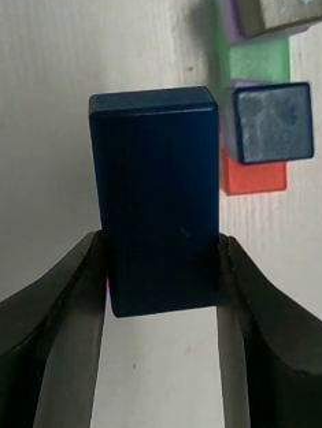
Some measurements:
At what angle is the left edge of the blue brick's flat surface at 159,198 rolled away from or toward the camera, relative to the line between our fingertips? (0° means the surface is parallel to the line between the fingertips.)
7° toward the camera
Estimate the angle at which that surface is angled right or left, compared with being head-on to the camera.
5° right
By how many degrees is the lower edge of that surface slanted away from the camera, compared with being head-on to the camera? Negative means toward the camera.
28
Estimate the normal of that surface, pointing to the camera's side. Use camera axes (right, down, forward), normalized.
x=0.08, y=0.49, z=-0.87
